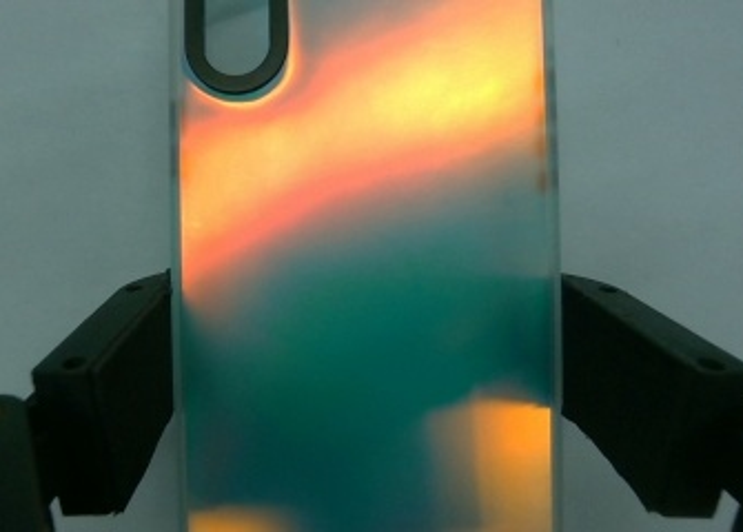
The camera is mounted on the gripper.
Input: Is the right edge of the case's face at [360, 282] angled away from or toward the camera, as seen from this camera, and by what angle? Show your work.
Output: Normal (right, down, forward): x=0.11, y=0.02, z=-0.99
Result: away from the camera by 5°
